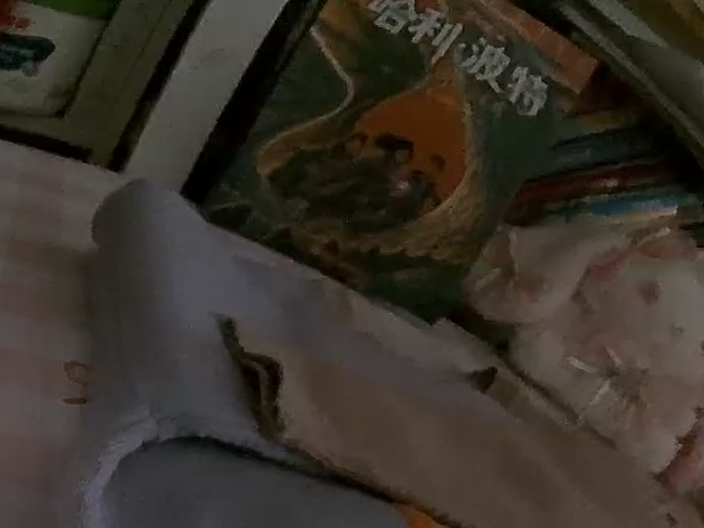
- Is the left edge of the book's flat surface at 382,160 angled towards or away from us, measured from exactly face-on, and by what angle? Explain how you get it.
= Normal (right, down, forward): [0.18, 0.15, -0.97]
Result: 12° towards us.
